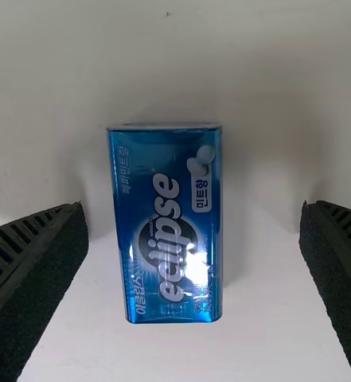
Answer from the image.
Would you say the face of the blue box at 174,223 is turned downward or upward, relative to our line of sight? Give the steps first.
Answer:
Normal (right, down, forward): [-0.06, 0.27, -0.96]
Result: down
